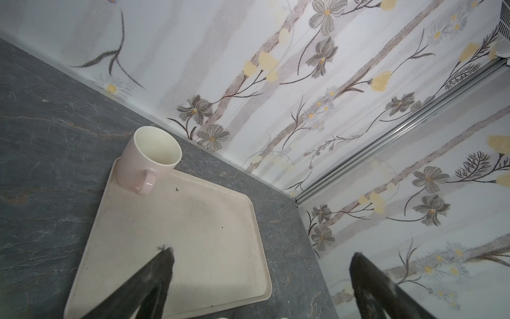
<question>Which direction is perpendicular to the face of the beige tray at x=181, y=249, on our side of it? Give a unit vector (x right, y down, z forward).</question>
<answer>x=0.71, y=-0.58, z=-0.40</answer>
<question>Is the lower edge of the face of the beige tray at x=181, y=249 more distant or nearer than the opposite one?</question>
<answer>nearer</answer>
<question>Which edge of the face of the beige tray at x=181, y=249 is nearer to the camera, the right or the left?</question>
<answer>left</answer>
